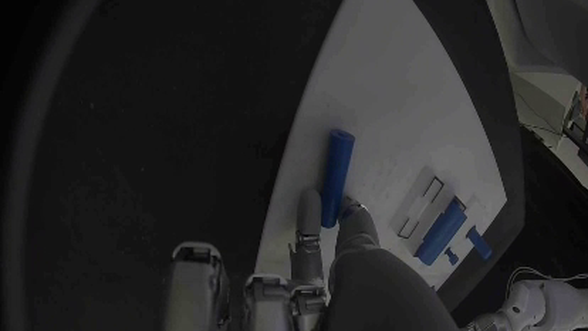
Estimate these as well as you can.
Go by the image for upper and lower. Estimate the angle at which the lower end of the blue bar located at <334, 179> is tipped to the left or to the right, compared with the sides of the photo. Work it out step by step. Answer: Ends: lower <327, 228>; upper <343, 130>
Result: 9° to the left
